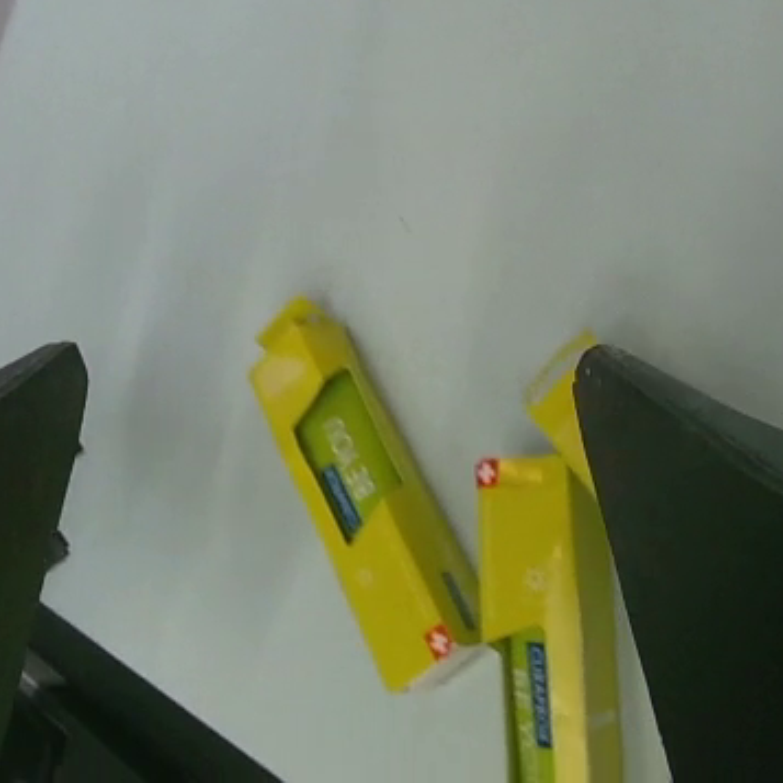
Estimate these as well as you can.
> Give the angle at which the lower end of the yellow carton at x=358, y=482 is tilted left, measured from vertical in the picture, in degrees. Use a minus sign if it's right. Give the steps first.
Ends: lower x=450, y=673; upper x=275, y=309
Result: -26
